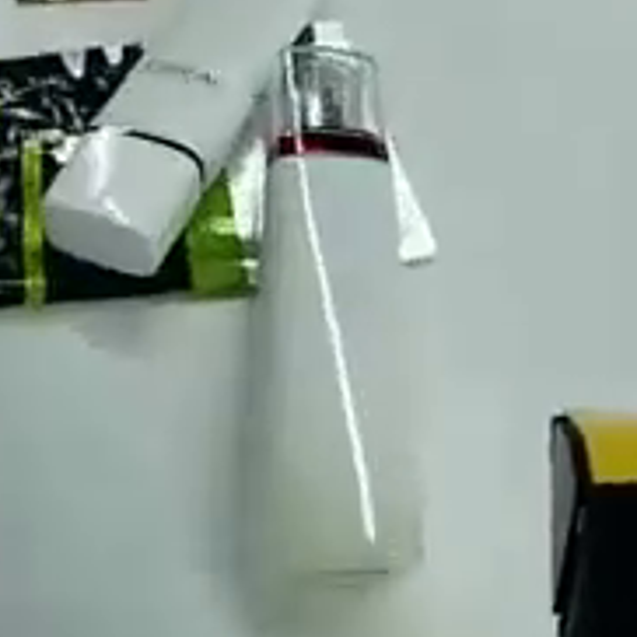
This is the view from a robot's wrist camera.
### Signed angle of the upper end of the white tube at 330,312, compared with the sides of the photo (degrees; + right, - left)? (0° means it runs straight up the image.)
-3

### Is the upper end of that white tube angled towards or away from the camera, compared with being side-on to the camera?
away

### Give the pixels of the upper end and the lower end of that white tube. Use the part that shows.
312,46 and 344,576

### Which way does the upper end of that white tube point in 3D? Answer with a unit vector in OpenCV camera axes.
(-0.05, -0.88, 0.47)

